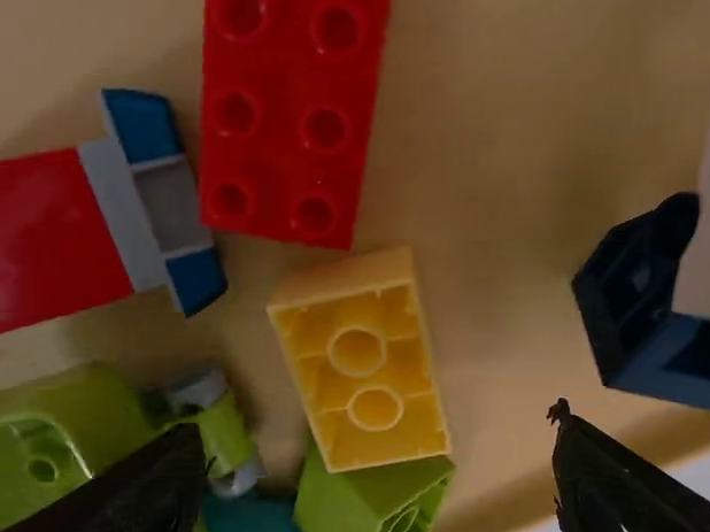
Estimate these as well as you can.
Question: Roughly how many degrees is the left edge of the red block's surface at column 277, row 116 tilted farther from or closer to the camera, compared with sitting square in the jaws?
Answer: 1° farther from the camera

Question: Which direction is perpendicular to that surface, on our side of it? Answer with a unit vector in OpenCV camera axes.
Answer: x=-0.06, y=0.33, z=-0.94

